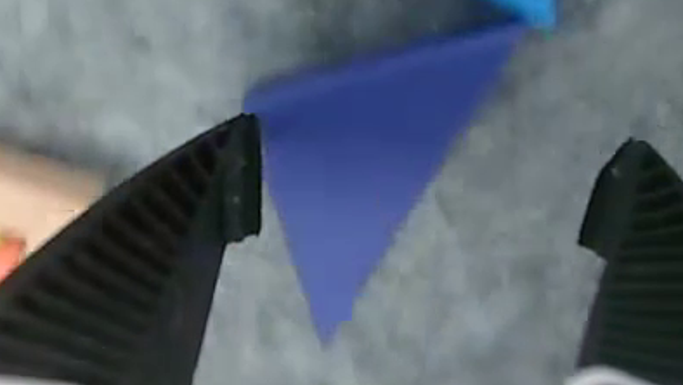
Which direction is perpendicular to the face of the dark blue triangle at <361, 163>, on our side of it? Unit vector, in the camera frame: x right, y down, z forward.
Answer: x=0.08, y=0.47, z=-0.88
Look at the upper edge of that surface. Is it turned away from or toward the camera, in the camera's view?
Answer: Toward
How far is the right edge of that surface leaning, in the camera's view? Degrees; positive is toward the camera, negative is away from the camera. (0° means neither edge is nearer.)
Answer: -7
